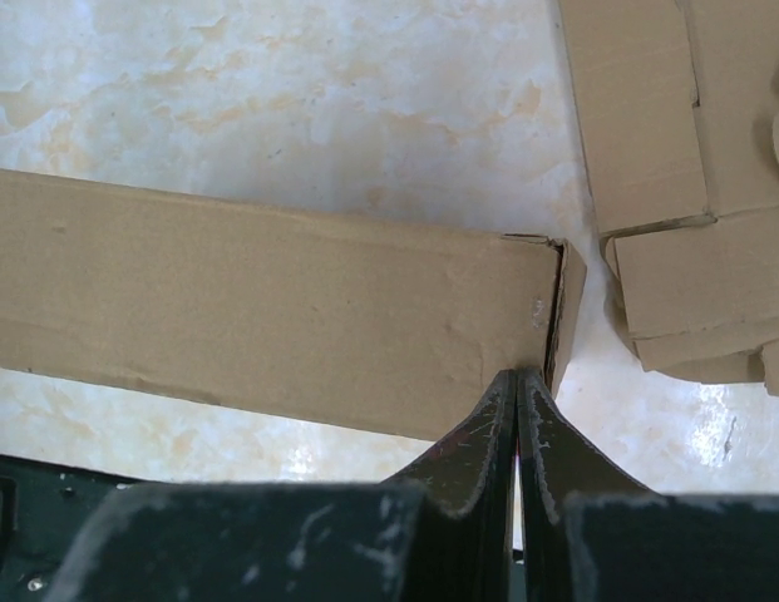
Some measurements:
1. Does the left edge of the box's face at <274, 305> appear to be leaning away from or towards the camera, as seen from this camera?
Away.
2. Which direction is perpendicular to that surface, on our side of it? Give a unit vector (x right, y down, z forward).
[-0.35, -0.02, -0.94]
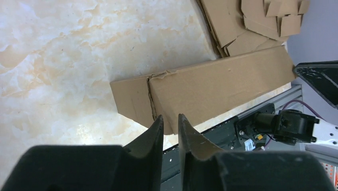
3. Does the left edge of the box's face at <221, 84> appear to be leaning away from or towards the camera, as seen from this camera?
Towards.
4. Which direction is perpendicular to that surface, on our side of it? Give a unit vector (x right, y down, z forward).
[0.40, -0.24, -0.88]
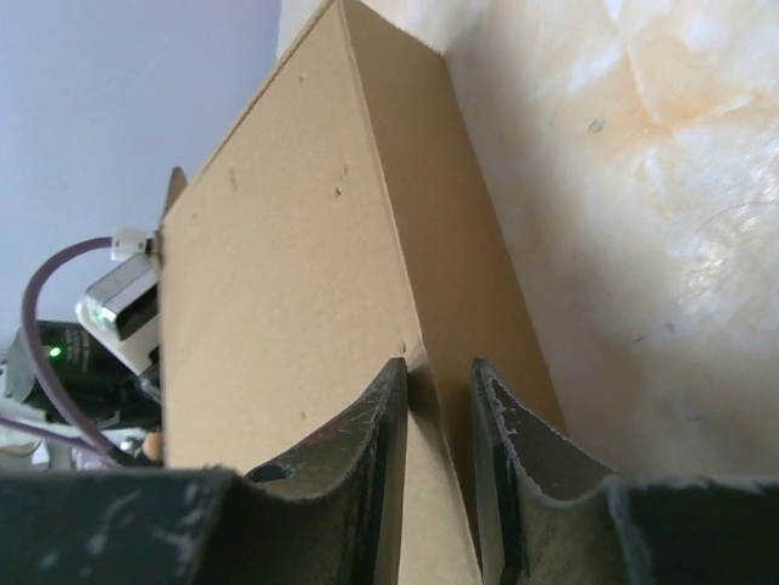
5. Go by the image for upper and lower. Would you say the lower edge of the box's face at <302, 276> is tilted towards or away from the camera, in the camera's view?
Towards.
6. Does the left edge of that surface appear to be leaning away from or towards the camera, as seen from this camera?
Away.
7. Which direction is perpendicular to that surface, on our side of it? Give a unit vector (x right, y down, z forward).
[-0.78, -0.07, -0.63]
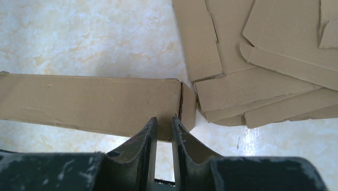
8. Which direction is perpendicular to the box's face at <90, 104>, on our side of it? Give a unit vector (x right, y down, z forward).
[-0.21, -0.16, -0.96]
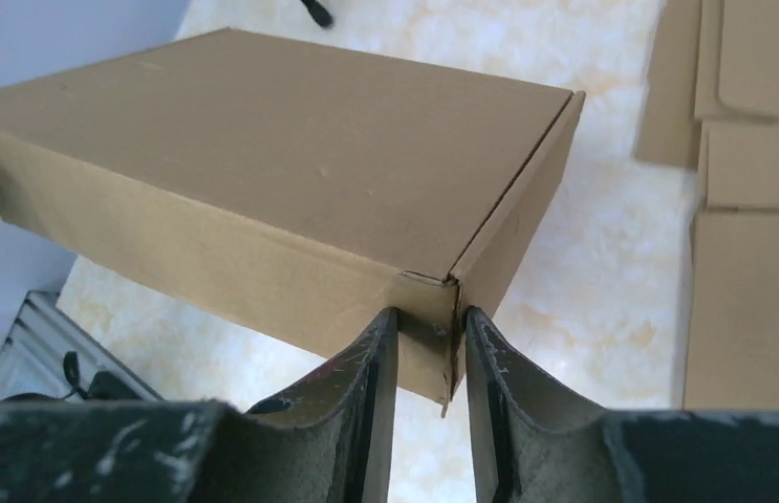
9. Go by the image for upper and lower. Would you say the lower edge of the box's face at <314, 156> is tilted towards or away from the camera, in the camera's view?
Towards.
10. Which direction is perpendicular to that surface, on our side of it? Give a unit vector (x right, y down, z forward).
[-0.04, -0.75, -0.66]
